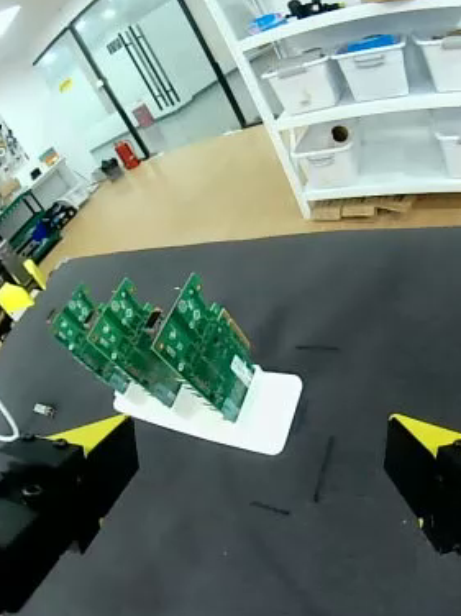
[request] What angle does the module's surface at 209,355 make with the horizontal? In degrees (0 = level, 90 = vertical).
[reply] 90 deg
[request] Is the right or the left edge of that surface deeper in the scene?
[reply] right
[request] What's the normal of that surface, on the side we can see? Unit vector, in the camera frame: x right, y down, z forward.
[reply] x=0.81, y=0.01, z=-0.58
